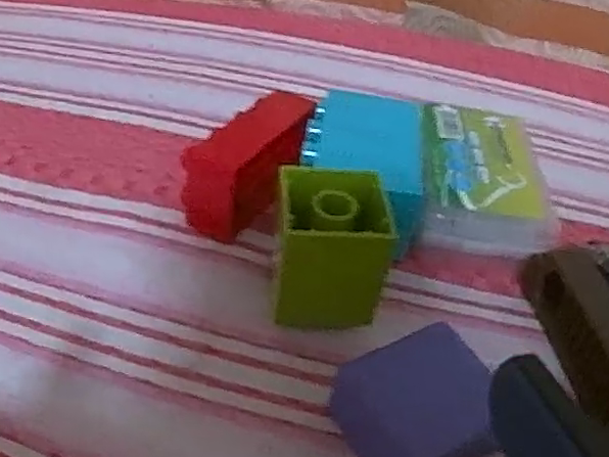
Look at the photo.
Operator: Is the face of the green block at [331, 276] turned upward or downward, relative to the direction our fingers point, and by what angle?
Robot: Down by 21 deg.
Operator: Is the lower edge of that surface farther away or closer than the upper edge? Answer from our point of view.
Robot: Farther away.
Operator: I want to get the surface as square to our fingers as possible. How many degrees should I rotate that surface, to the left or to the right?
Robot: Turn it right by 2 deg.
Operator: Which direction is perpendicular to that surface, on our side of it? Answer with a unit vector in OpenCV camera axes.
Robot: (0.06, 0.65, -0.76)
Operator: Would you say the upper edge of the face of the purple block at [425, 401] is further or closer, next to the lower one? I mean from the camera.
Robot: Further.
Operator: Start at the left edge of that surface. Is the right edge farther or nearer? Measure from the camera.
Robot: Farther.
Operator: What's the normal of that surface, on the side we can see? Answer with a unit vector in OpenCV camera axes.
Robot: (0.11, -0.73, -0.68)
